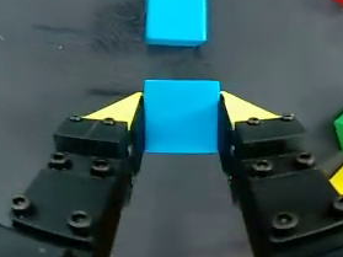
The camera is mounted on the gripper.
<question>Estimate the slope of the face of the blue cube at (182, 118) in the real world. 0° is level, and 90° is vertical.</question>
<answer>7 deg</answer>
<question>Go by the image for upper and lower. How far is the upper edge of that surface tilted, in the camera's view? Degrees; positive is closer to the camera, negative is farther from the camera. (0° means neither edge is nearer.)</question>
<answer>6</answer>
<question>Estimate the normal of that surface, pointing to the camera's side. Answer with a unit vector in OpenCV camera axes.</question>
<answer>[-0.02, 0.14, -0.99]</answer>
